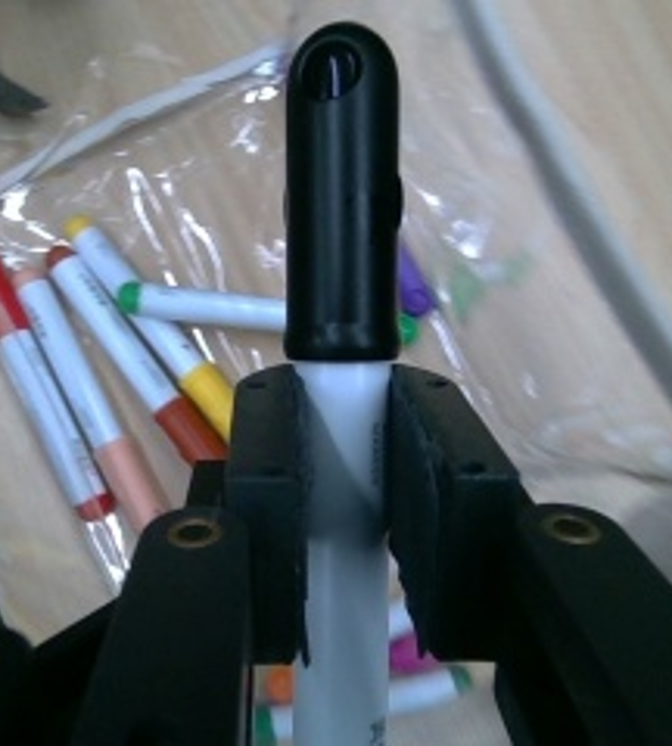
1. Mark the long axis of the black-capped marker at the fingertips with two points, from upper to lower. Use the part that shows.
(343, 22) and (343, 362)
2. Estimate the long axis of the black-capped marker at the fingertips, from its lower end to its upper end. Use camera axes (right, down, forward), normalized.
x=0.00, y=-1.00, z=-0.08
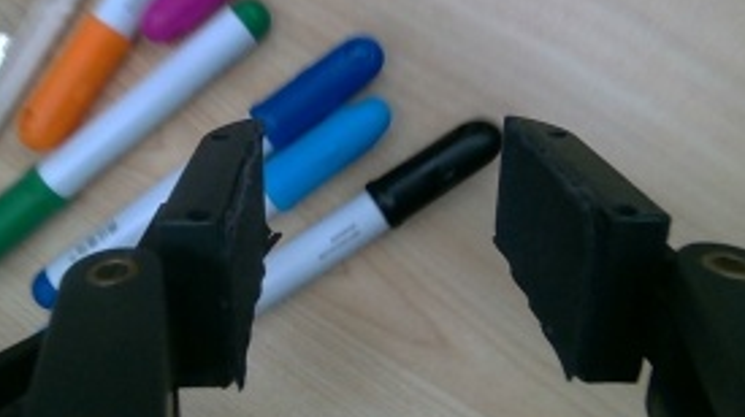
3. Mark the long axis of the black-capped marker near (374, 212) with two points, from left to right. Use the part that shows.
(249, 295) and (498, 129)
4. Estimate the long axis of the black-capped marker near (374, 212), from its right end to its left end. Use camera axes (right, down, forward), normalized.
x=-0.83, y=0.55, z=0.00
